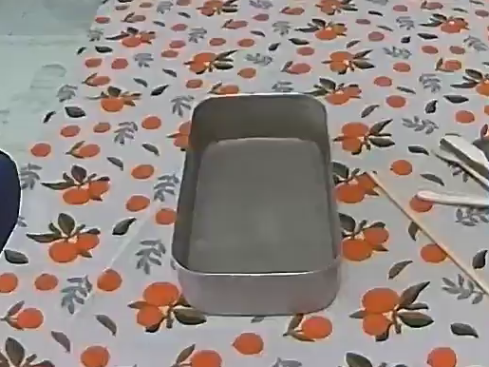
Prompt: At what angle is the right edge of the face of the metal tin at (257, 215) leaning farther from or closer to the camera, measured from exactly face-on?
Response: Closer by 3 degrees.

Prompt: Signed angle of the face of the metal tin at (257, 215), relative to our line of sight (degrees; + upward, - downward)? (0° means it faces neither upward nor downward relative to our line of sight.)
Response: 41

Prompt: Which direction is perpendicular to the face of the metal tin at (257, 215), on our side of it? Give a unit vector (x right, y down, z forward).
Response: [-0.05, -0.69, -0.72]

